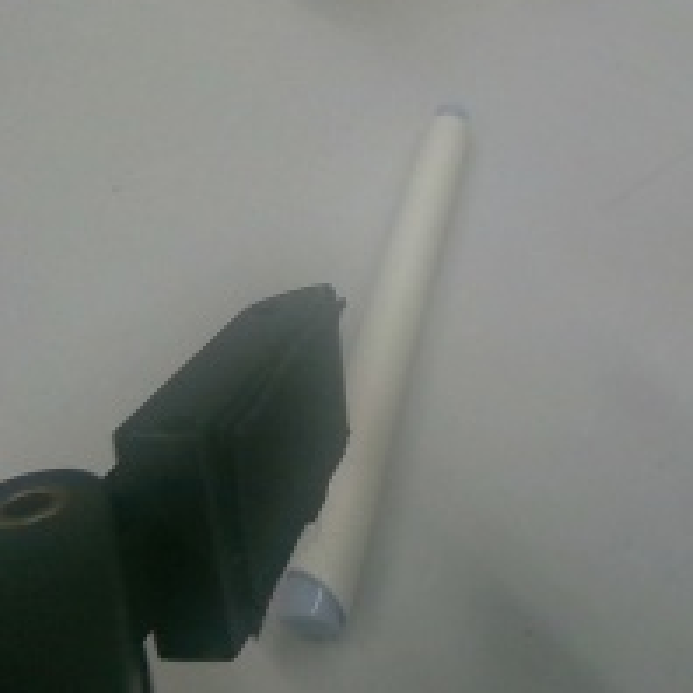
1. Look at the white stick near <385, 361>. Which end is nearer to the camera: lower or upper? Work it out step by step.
Ends: upper <449, 106>; lower <317, 636>
Axis, lower to upper (right, down, forward): x=0.22, y=-0.80, z=0.56
Result: the lower end
